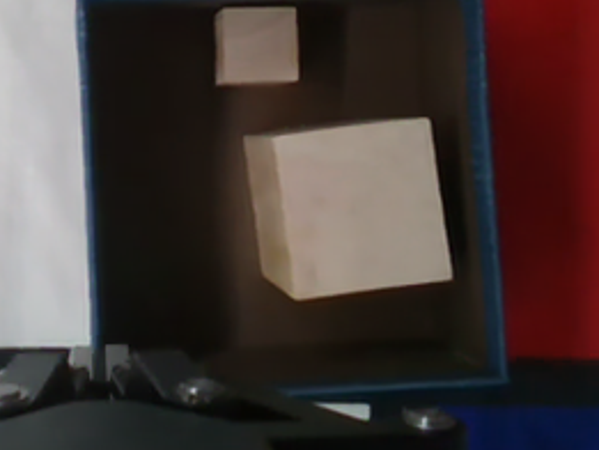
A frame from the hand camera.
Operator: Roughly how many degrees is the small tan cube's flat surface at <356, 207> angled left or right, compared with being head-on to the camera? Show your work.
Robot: Normal (right, down, forward): x=0.20, y=0.08, z=-0.98
Result: 14° right
